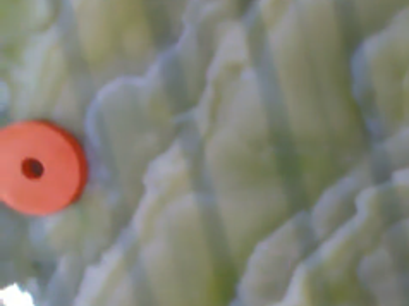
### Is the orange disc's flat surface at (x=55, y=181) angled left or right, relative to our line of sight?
left

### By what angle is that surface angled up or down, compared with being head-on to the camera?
down by 14 degrees

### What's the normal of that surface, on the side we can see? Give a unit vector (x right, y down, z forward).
[-0.38, 0.18, -0.91]

